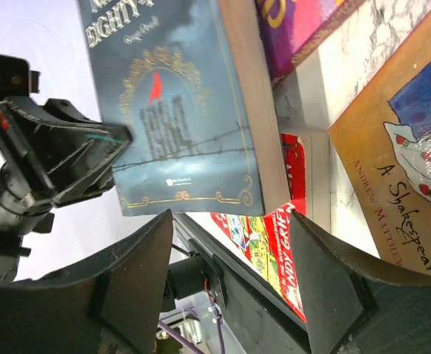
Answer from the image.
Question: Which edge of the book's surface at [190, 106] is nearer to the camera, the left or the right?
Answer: The right edge

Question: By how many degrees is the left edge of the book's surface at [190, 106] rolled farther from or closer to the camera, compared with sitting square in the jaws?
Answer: Farther from the camera by 38°

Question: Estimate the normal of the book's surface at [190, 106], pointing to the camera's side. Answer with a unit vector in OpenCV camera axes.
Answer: (-0.66, 0.24, -0.71)

